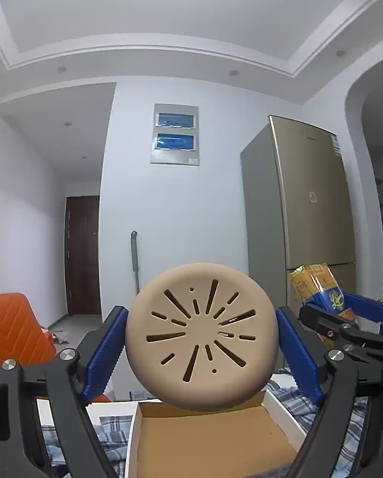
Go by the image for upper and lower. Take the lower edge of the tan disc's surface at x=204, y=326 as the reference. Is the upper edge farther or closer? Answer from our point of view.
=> farther
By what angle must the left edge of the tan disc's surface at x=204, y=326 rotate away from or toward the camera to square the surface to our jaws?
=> turn it 1 degree toward the camera
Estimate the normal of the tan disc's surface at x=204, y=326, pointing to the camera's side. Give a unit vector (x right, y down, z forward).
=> (-0.03, -0.63, -0.78)
